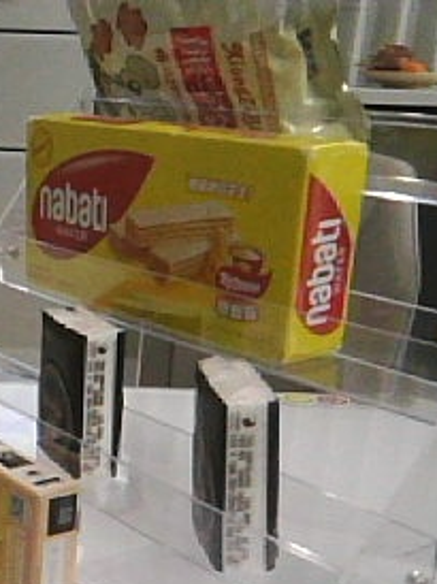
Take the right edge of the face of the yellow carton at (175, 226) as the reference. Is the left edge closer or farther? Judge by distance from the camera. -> farther
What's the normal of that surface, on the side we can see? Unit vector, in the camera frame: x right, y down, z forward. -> [-0.70, 0.11, -0.71]
